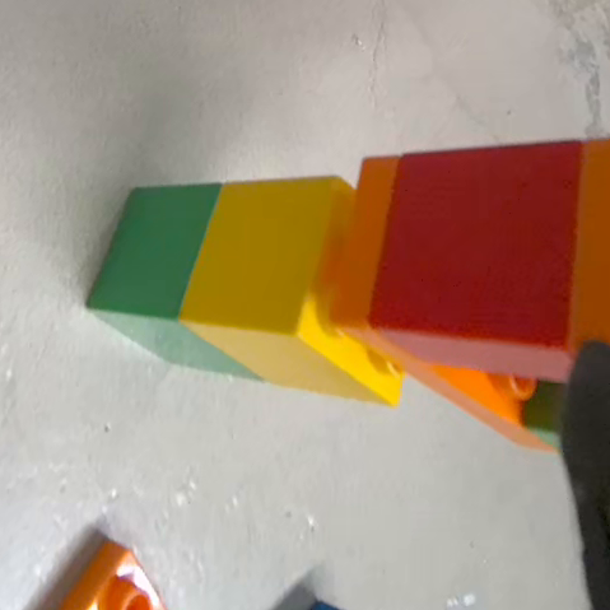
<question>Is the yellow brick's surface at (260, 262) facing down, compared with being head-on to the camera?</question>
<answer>no</answer>
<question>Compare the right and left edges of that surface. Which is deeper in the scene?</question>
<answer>left</answer>
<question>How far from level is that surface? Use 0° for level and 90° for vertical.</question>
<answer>88°</answer>
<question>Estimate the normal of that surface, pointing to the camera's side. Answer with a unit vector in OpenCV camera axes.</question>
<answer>x=-0.63, y=-0.37, z=-0.68</answer>
